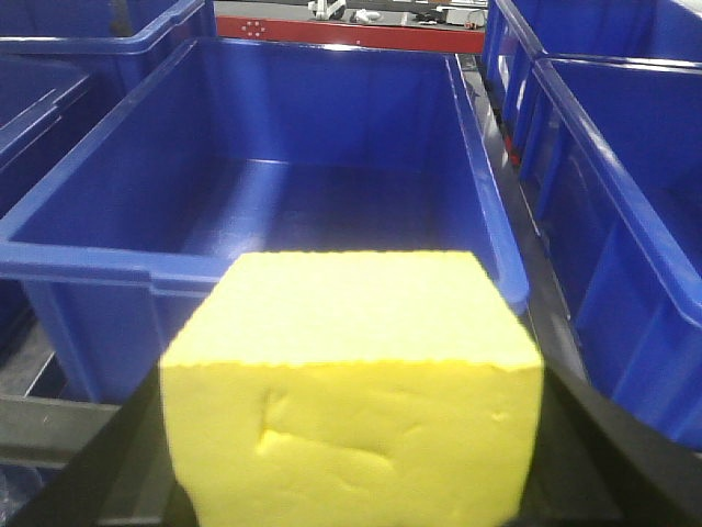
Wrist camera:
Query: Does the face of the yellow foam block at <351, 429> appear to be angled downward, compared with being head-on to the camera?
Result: yes
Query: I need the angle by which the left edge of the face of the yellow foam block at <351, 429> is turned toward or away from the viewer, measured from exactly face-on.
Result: 3 degrees toward
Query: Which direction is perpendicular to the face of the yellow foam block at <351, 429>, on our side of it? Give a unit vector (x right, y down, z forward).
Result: x=0.04, y=0.44, z=-0.90
